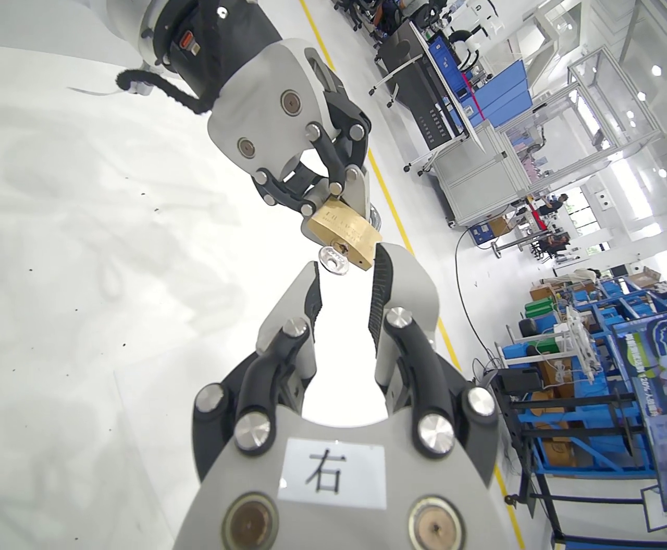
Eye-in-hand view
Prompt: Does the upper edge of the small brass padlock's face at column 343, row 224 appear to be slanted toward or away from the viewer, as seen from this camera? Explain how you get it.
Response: Normal (right, down, forward): (0.27, -0.29, -0.92)
Result: Away

